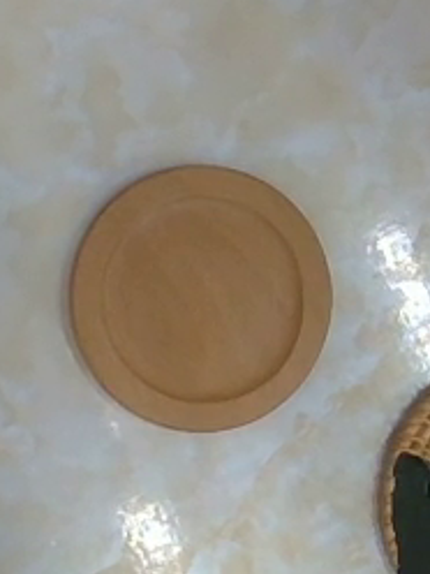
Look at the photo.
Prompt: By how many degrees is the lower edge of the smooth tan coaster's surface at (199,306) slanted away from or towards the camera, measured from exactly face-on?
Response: Towards by 4 degrees.

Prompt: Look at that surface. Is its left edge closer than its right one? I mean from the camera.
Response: Yep.

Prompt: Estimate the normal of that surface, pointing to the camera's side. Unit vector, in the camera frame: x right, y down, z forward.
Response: x=0.19, y=-0.09, z=-0.98

